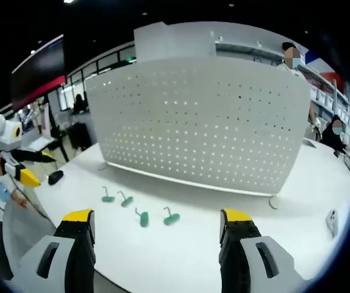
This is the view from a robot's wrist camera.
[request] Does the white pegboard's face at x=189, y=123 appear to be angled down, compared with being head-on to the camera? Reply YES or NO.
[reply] YES
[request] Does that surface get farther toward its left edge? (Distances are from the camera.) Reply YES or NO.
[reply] YES
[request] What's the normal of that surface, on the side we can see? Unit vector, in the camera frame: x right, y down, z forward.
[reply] (-0.31, 0.45, -0.84)
